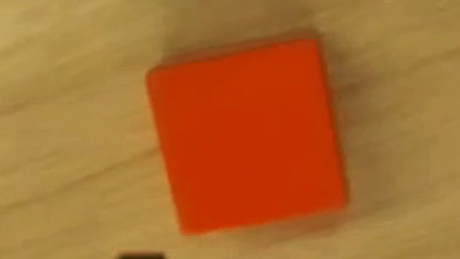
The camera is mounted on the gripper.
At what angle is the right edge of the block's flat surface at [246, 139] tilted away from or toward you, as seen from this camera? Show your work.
Normal (right, down, forward): [-0.06, 0.16, -0.99]
Result: 2 deg toward

